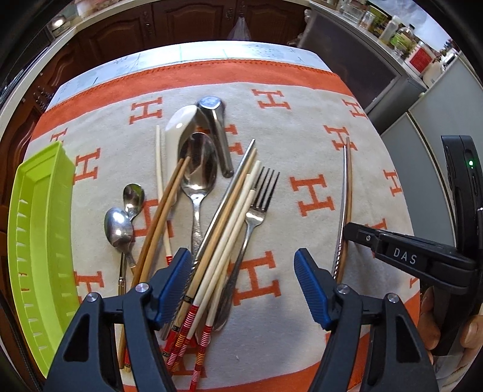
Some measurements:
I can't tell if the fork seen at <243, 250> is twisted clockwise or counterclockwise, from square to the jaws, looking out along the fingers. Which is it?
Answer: clockwise
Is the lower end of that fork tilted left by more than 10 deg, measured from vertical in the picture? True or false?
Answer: true
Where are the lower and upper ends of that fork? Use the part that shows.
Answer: <213, 330> and <271, 168>
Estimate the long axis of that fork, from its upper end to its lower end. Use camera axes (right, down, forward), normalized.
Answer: [-0.33, 0.87, -0.37]
